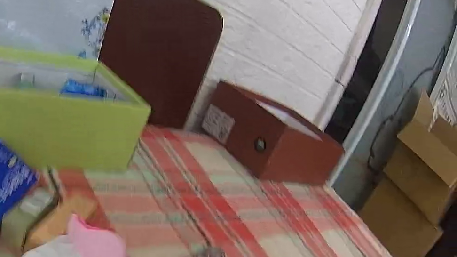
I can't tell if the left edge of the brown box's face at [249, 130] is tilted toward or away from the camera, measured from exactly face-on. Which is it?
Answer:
Away.
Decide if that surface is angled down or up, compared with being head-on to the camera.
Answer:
Up.
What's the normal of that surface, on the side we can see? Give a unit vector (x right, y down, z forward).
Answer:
(-0.64, -0.12, -0.76)
